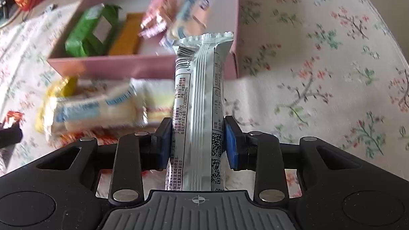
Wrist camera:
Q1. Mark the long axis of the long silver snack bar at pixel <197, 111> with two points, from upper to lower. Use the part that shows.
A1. <200, 30> and <194, 192>

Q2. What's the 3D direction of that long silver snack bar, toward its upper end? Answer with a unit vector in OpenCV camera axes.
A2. (0.02, -0.90, 0.43)

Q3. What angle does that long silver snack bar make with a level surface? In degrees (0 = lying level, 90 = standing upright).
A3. 2°

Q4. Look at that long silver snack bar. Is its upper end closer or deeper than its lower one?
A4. Deeper

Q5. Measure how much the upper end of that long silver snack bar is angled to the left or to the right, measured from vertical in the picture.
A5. Right by 2°

